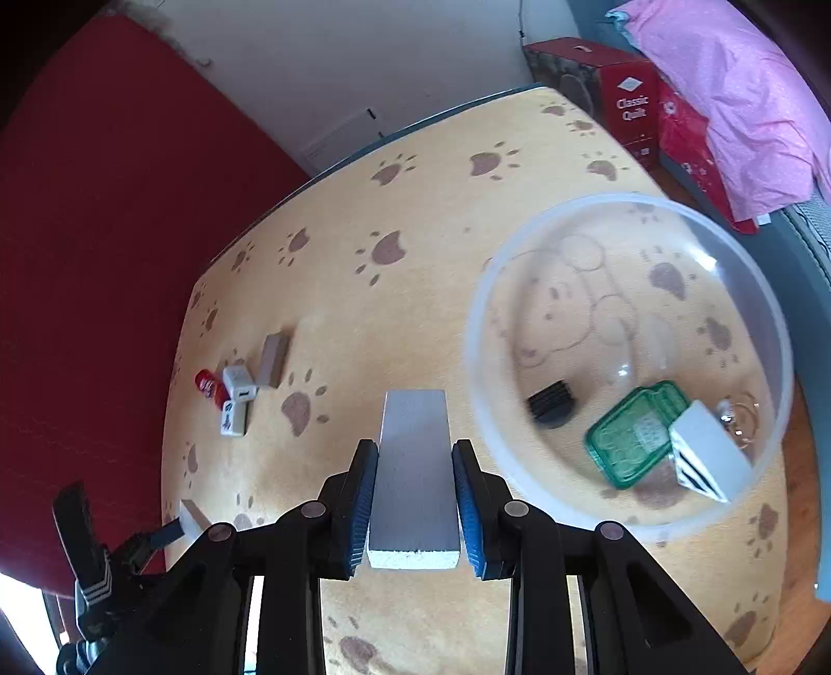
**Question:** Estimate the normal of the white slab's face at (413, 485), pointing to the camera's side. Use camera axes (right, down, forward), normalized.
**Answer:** [0.01, -0.89, -0.45]

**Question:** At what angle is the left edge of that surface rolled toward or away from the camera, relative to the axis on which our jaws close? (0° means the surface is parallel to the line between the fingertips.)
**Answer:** 1° toward

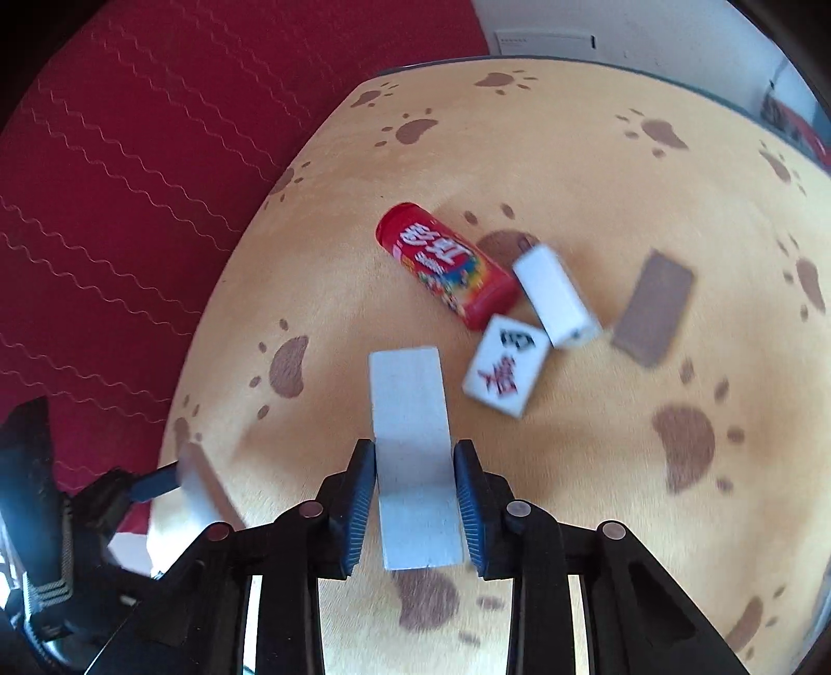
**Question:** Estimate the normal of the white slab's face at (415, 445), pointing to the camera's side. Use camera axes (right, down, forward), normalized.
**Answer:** [-0.05, -0.45, -0.89]

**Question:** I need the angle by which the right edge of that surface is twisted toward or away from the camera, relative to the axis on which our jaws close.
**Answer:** 3° toward

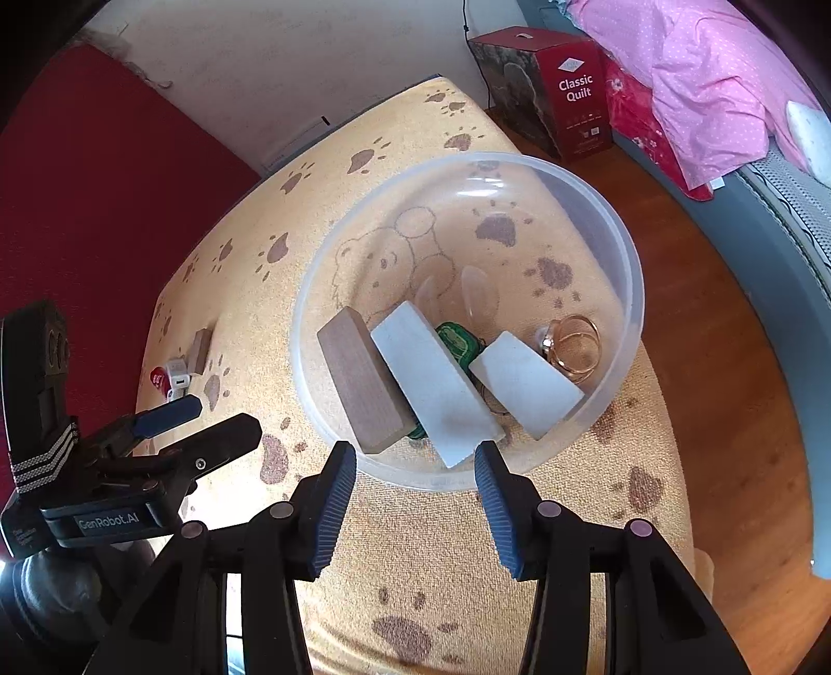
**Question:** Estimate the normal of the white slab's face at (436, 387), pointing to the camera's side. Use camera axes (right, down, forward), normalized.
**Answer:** [-0.48, -0.30, -0.82]

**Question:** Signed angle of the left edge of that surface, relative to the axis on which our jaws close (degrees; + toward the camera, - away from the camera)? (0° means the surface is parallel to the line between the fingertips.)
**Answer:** -29

